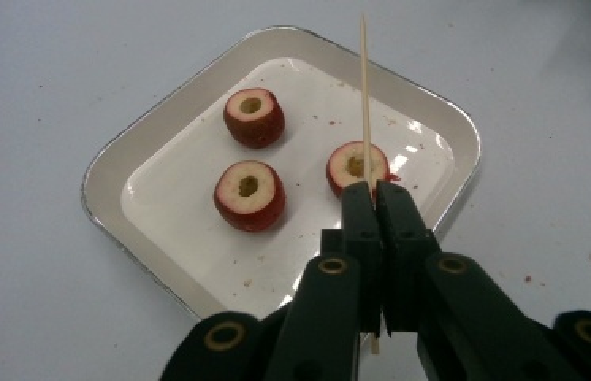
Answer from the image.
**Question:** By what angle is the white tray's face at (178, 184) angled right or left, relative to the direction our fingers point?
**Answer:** 2 deg left

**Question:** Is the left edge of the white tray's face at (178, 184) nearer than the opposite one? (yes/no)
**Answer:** No

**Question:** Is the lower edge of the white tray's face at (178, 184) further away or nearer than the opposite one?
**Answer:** Nearer

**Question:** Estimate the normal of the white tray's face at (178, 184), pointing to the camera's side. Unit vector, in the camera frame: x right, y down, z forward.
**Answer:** (-0.12, -0.47, -0.87)

